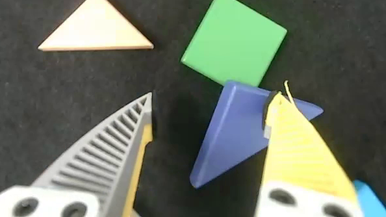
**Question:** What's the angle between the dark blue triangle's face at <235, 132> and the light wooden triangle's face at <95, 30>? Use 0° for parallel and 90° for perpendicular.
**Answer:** 16 degrees

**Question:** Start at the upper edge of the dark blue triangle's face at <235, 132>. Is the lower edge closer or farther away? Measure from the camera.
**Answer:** Farther away

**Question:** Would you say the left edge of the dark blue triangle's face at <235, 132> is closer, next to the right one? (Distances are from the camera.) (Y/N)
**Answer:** Y

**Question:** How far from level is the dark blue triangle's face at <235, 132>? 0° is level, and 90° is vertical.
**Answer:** 18 degrees

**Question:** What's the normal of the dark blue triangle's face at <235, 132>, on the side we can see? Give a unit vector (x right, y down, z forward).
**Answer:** x=0.20, y=0.34, z=-0.92

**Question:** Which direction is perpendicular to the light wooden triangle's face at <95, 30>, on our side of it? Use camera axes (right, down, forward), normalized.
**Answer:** x=0.09, y=0.09, z=-0.99

